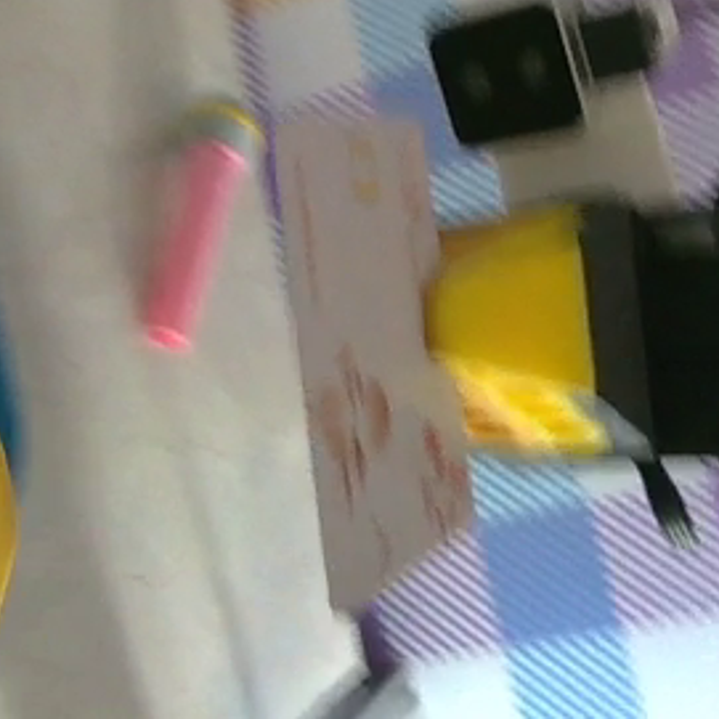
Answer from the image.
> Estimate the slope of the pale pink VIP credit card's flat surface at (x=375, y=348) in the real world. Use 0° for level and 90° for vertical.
16°
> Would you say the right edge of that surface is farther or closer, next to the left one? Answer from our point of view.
farther
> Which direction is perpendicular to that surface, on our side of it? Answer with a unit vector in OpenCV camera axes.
[0.81, -0.05, -0.59]
